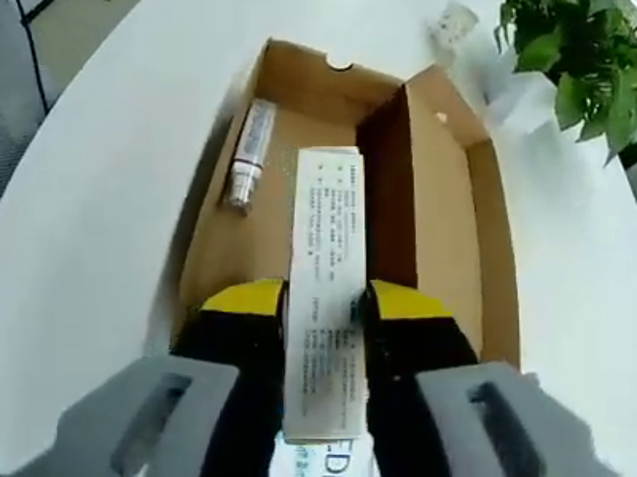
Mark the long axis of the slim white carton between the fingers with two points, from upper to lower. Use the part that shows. <330, 146> and <321, 443>
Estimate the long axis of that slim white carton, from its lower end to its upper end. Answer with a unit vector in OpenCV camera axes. x=0.04, y=-0.97, z=0.26
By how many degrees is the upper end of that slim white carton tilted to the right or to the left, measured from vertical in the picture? right by 2°
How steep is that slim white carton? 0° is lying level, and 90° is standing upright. 5°
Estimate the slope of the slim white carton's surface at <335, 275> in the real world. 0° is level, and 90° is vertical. 10°
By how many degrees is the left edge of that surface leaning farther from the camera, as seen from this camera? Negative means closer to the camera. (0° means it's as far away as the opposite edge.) -12
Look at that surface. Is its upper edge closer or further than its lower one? further
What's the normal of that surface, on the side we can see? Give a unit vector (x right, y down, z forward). x=0.16, y=-0.26, z=-0.95
